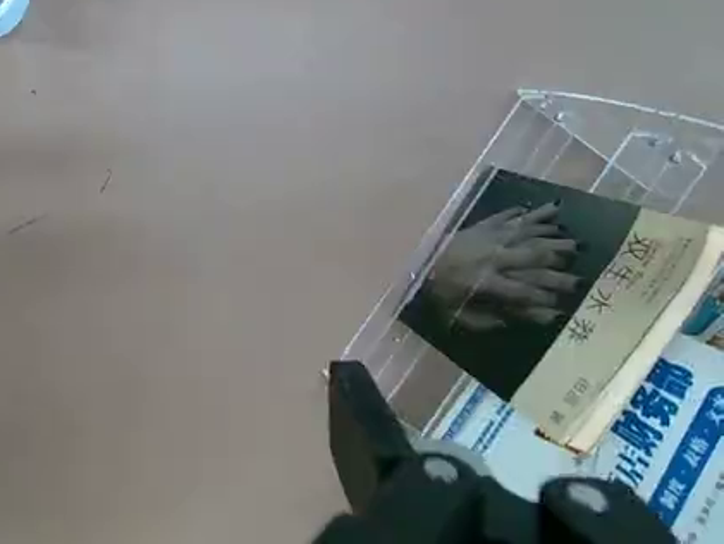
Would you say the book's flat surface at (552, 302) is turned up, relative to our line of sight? Yes.
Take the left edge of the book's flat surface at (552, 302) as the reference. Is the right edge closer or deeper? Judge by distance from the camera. Closer.
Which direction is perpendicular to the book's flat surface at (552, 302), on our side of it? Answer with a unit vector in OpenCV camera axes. (-0.70, -0.47, -0.53)
